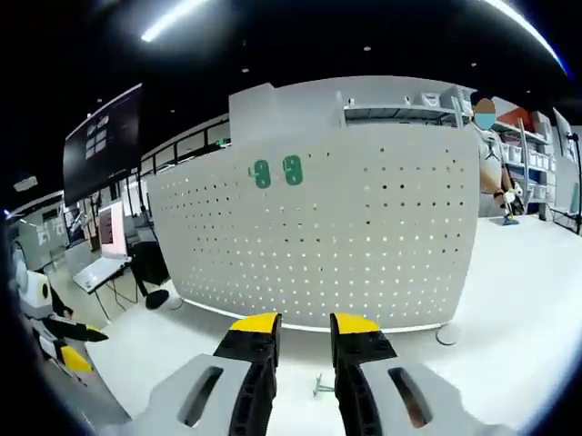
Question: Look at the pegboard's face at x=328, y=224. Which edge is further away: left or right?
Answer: left

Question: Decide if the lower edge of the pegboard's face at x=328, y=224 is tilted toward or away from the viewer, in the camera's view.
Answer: away

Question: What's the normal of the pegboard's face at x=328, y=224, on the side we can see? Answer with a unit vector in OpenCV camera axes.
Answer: (-0.32, 0.25, -0.91)

